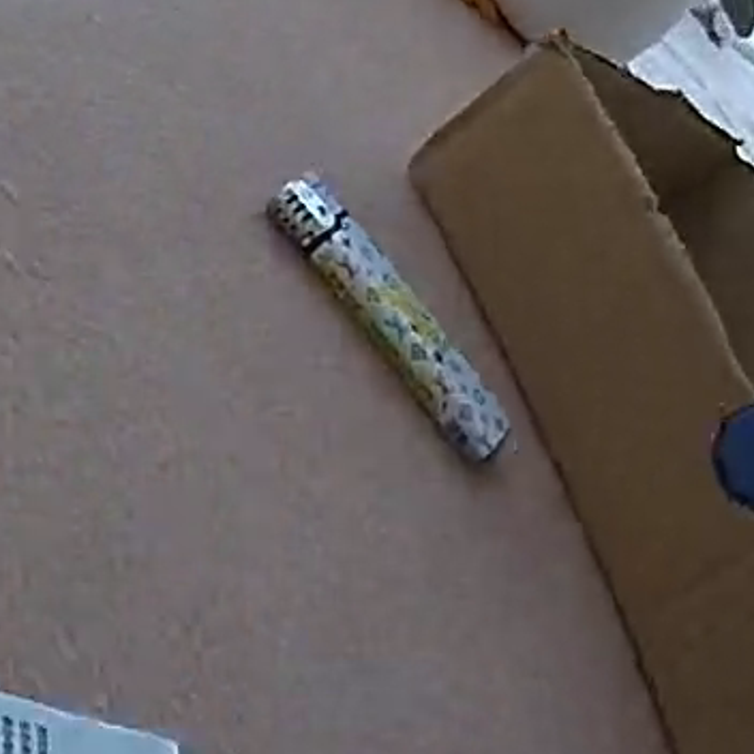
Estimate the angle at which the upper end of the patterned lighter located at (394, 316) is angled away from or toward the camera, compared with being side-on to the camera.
Toward by 1°.
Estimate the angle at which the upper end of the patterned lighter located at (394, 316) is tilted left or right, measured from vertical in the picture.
Left by 38°.
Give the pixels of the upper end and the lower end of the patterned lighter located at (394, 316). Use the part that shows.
(286, 185) and (497, 452)
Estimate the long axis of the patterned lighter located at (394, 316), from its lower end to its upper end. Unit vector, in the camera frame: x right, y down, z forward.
x=-0.62, y=-0.78, z=-0.04
